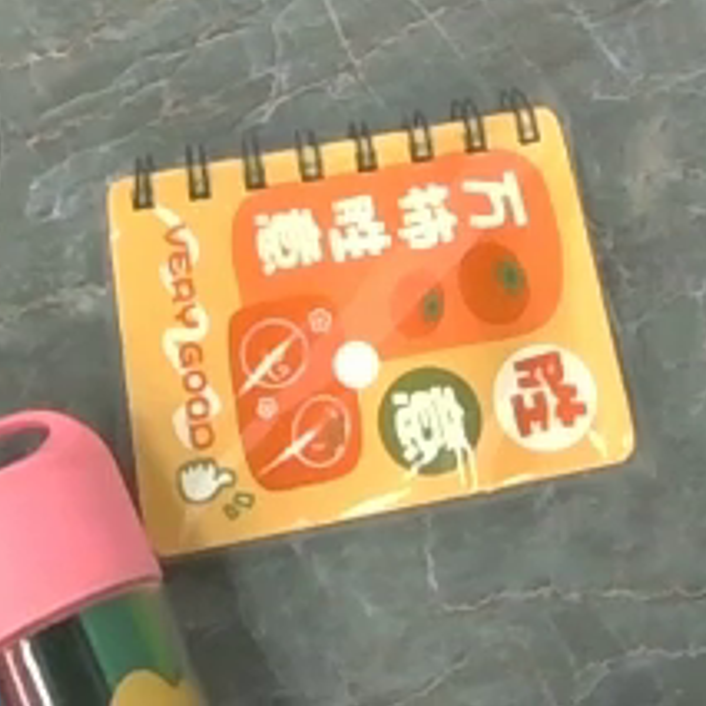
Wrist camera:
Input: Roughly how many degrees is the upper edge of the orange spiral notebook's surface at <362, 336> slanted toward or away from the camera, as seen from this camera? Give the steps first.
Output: Normal (right, down, forward): x=0.02, y=-0.13, z=-0.99
Result: 8° away
